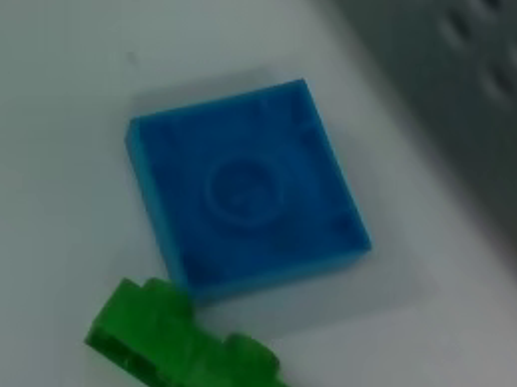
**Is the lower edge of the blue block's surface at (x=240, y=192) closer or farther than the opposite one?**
Closer

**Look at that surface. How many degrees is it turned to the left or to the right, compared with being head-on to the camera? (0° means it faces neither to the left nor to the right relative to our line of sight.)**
13 deg right

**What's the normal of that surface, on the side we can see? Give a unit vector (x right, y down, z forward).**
x=0.23, y=-0.31, z=-0.92

